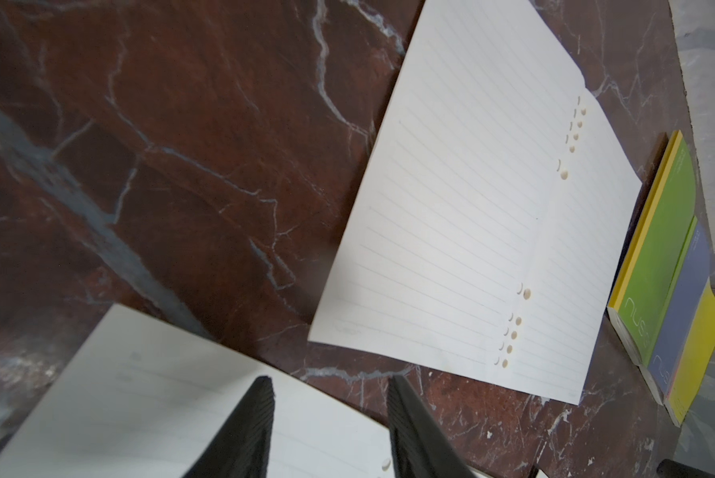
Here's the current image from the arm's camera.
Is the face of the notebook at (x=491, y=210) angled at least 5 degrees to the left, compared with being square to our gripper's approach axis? No
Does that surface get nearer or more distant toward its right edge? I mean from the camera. More distant
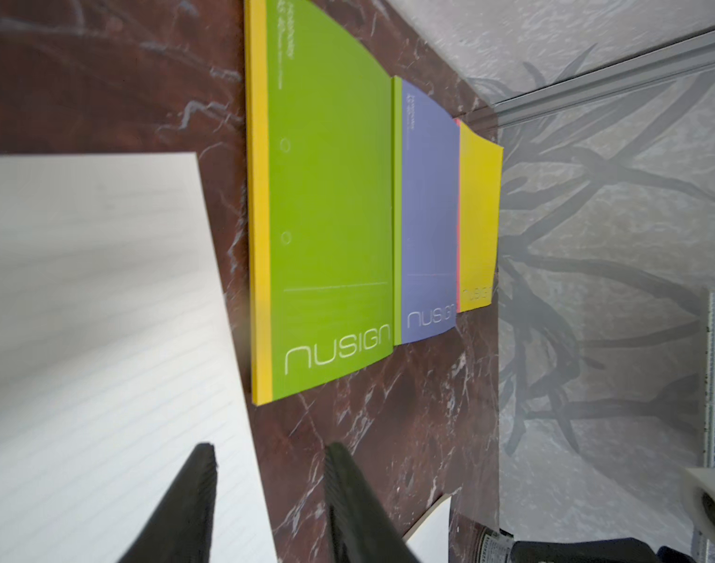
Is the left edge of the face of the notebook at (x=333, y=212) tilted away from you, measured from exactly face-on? No
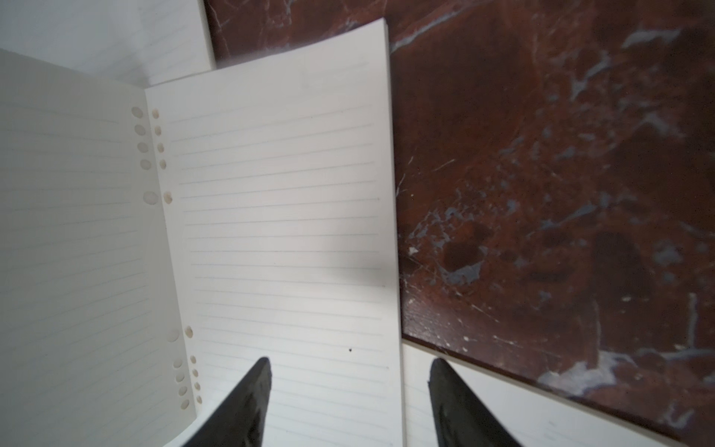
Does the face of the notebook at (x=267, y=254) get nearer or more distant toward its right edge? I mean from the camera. Nearer
